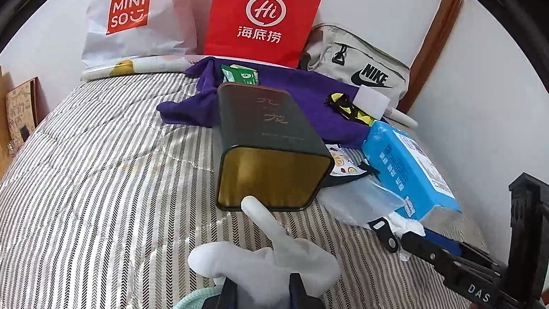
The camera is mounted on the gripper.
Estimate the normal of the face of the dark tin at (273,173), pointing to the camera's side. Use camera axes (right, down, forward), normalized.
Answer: x=0.19, y=0.62, z=-0.76
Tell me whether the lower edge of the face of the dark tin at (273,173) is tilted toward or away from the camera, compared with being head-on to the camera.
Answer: Away from the camera
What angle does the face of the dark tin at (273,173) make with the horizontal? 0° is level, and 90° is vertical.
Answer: 89 deg
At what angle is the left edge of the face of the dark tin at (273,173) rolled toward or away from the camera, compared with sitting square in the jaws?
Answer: 9 deg toward the camera
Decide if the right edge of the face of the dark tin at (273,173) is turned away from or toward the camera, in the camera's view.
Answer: Away from the camera
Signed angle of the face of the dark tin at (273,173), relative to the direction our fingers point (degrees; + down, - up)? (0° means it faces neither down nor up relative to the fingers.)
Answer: 42
